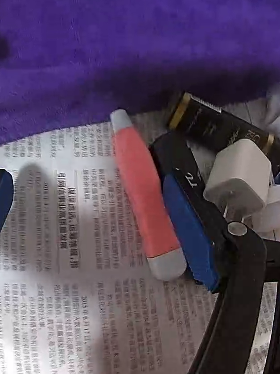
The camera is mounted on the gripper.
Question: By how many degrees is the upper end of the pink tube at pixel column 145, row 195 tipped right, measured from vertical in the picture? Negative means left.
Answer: -19

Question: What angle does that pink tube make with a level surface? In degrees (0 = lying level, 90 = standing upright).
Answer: 0°

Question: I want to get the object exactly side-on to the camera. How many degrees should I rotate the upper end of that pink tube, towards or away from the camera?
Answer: Turn it 4° towards the camera

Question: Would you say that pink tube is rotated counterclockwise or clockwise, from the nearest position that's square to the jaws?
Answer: Counterclockwise

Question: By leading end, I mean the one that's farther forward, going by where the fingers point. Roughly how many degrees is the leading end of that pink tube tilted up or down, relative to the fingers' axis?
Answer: 47° up

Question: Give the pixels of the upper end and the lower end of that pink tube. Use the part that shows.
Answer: column 115, row 111 and column 173, row 279

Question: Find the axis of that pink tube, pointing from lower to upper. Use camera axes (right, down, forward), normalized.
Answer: x=-0.33, y=-0.94, z=0.11

